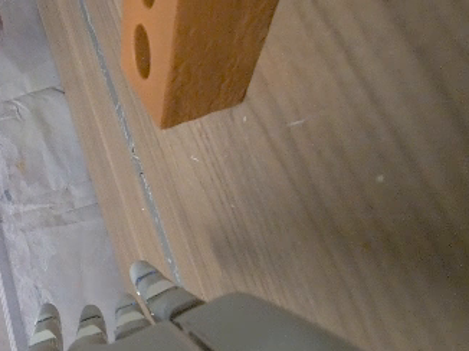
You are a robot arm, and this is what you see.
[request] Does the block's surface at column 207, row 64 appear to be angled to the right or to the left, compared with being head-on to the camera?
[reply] Right
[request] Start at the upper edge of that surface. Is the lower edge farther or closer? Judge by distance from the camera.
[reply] Farther
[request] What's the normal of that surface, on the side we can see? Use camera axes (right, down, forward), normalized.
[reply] x=0.48, y=0.71, z=-0.52
